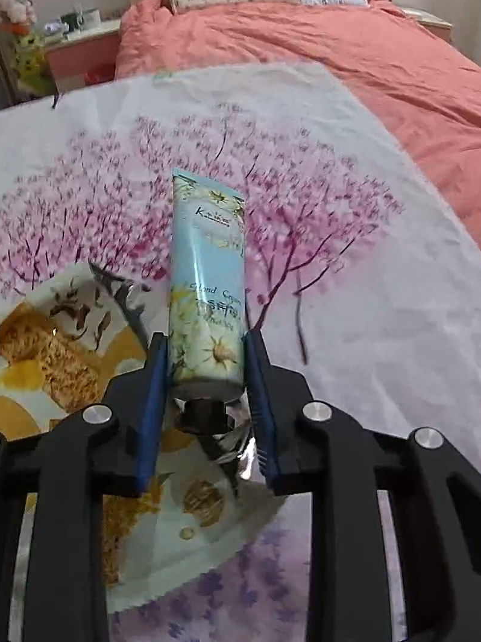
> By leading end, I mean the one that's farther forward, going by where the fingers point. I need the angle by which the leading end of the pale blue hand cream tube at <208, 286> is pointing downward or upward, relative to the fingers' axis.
36° upward
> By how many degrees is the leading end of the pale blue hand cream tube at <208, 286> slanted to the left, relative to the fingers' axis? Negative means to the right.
-1
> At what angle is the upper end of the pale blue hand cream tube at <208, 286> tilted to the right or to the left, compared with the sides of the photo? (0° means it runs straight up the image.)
1° to the right
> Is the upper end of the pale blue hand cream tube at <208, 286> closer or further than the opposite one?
further
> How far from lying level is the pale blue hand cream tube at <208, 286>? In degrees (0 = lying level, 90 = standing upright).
3°
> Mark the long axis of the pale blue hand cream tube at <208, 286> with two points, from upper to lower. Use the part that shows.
<211, 168> and <206, 402>
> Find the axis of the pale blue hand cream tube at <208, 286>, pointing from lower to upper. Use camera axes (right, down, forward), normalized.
(-0.03, -0.88, 0.48)
